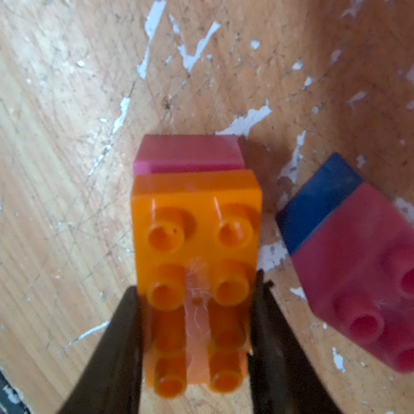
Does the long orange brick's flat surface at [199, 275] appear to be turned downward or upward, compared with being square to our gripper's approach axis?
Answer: Up
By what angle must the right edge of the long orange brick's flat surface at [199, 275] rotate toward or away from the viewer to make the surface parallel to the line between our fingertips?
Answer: Turn it 3 degrees toward the viewer
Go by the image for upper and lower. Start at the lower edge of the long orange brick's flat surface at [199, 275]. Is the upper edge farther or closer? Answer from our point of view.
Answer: Closer
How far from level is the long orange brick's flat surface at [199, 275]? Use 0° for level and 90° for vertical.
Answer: 6 degrees
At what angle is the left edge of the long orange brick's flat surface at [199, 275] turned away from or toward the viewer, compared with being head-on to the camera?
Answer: 4 degrees toward
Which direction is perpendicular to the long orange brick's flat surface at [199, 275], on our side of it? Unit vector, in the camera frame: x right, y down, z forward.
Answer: (0.08, 0.45, -0.89)
